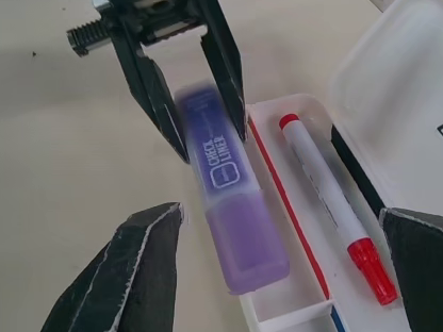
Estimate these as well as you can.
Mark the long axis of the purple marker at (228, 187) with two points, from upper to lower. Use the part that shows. (199, 85) and (257, 289)
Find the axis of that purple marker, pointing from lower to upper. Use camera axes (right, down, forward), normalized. (-0.22, -0.78, 0.58)
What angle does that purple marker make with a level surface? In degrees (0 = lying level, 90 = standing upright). 3 deg.
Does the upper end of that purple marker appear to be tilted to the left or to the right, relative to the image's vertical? Left.
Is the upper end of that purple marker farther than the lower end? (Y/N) Y
